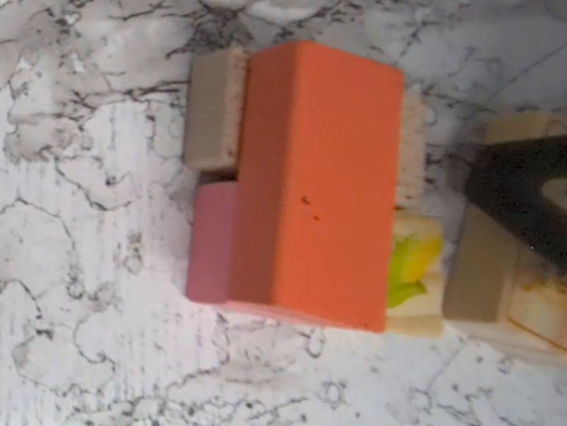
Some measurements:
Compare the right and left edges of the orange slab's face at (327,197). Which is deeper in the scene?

Right

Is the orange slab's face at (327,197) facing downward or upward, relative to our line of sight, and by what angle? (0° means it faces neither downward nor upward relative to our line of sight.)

Up by 6°

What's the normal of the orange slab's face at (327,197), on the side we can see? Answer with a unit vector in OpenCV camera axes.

(0.71, -0.05, -0.71)

